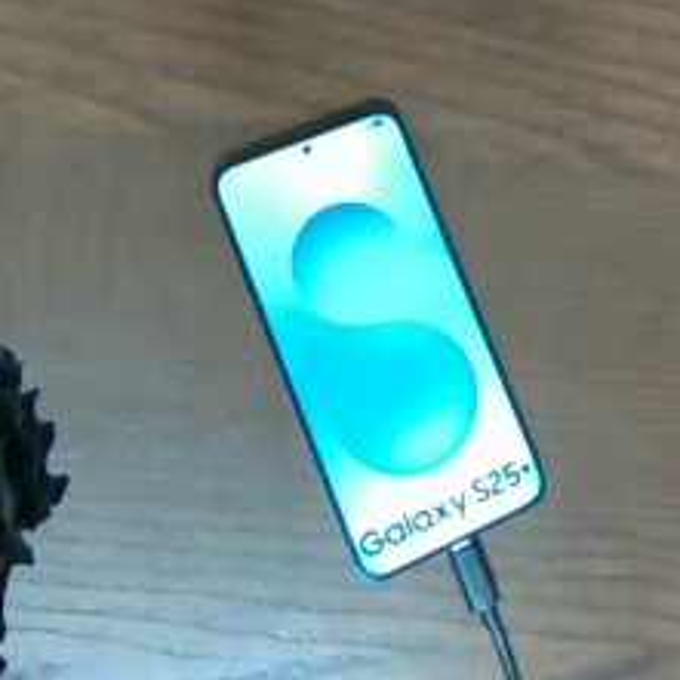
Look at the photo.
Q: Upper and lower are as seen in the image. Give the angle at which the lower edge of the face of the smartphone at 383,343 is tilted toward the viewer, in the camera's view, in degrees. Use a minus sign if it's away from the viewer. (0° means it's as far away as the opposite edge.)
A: -2
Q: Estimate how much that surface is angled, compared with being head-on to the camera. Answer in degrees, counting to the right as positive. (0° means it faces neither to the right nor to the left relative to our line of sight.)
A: 8
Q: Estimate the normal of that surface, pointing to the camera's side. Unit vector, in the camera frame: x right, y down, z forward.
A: (0.09, 0.03, -1.00)
